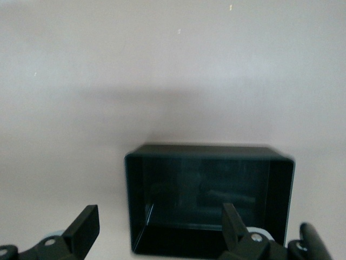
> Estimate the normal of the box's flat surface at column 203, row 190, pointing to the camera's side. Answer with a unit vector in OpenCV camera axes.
(-0.13, 0.19, -0.97)
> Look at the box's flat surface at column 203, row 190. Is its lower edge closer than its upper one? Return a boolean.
False
